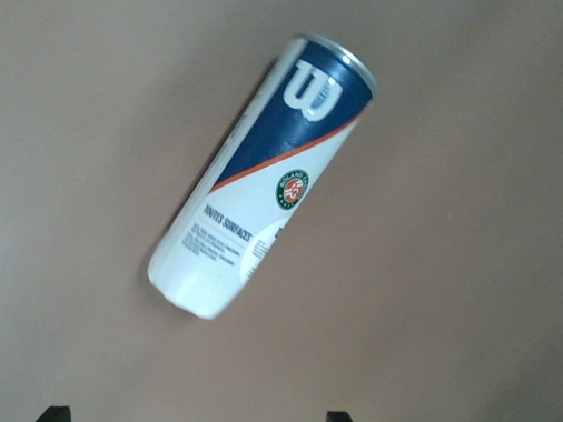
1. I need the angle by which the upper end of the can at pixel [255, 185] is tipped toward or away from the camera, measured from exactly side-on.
Away by 2°.
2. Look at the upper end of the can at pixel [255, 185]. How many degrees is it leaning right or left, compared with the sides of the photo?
Right by 34°.
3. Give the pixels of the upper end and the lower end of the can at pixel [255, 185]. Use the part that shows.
[346, 49] and [174, 304]
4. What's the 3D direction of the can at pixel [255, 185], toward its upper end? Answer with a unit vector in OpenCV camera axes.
x=0.57, y=-0.82, z=0.02
